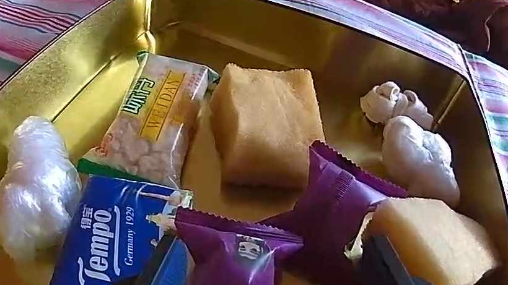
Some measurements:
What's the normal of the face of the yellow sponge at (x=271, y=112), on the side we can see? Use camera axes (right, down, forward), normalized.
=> x=0.31, y=-0.55, z=-0.78
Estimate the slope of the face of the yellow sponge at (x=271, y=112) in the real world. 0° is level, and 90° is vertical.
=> 10 deg
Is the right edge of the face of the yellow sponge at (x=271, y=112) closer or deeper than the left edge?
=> deeper
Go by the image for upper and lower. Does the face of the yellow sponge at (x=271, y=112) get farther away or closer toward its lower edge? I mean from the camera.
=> closer
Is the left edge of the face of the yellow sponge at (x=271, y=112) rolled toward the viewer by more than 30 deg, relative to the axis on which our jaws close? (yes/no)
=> no
